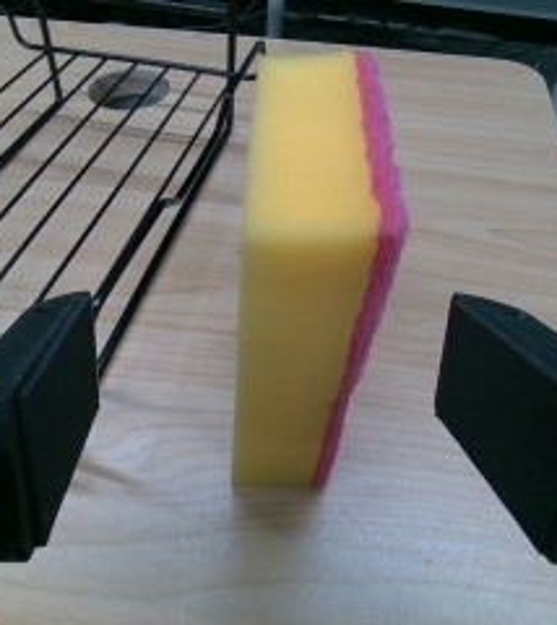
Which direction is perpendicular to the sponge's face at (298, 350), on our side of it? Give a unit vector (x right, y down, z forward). [-0.03, 0.77, -0.64]
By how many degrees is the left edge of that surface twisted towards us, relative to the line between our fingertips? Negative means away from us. -6
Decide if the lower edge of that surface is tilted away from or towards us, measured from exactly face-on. away from us
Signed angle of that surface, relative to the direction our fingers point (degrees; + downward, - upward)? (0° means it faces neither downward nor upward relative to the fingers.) 32
